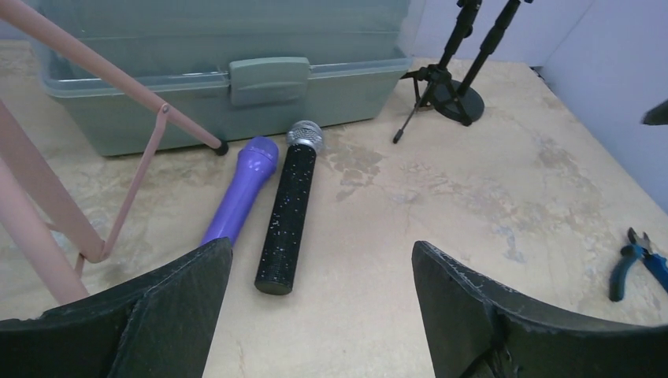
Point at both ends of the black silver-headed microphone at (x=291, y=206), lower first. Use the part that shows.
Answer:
(x=271, y=294) and (x=310, y=121)
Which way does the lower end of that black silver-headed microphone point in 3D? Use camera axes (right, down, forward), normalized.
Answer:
[-0.12, 0.81, -0.58]
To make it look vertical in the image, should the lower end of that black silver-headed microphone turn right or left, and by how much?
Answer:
Turn it right by 13 deg.
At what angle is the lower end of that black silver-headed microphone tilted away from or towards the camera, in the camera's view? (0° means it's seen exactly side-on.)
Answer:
Towards by 34 deg.
